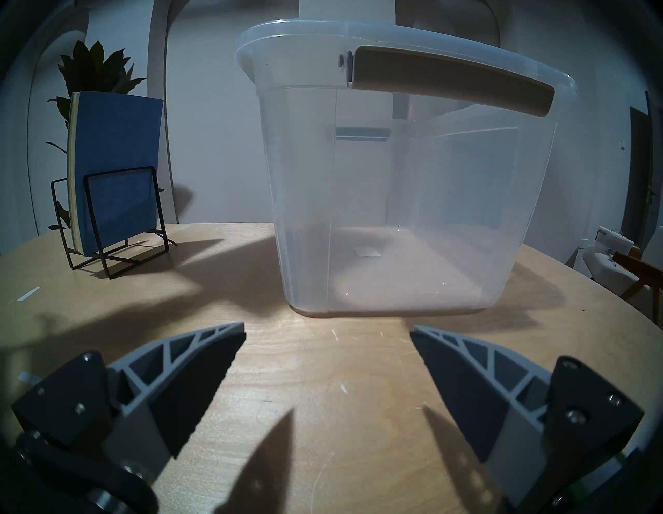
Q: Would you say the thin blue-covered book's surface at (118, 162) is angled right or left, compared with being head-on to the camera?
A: Right
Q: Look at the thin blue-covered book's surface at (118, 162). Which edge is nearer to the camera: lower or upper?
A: Upper
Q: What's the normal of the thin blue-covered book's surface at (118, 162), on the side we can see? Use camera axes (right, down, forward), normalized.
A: x=0.95, y=0.29, z=-0.07
